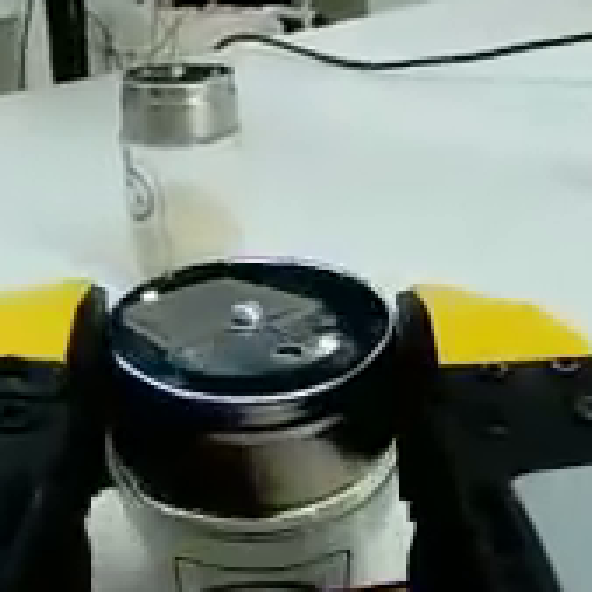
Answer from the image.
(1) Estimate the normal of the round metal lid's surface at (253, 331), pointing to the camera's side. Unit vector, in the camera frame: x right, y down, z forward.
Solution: [-0.04, -0.82, -0.57]
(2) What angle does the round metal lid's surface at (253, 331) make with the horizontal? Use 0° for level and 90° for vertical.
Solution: 5°
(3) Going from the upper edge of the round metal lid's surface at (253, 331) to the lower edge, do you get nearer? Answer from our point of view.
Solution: yes
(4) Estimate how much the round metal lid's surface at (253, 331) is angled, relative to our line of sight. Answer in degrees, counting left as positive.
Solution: 5
